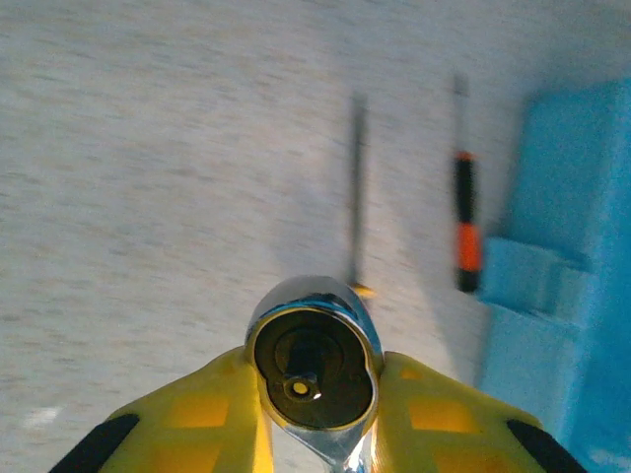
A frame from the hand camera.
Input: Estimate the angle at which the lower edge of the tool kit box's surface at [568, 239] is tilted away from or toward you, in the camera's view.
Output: Toward me by 3°.
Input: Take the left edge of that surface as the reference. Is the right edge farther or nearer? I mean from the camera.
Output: Nearer.
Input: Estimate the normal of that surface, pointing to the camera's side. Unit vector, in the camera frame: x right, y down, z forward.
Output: (-0.97, -0.05, -0.26)
